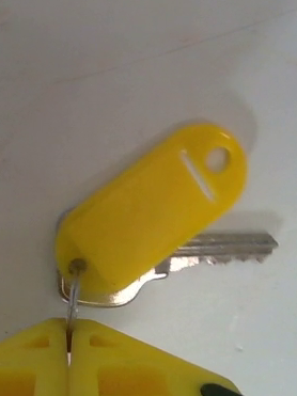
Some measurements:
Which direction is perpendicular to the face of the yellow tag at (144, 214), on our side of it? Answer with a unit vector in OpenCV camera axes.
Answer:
x=0.27, y=0.18, z=-0.95
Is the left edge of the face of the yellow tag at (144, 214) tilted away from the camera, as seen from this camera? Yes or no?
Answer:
No
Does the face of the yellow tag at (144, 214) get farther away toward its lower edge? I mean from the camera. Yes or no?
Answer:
Yes
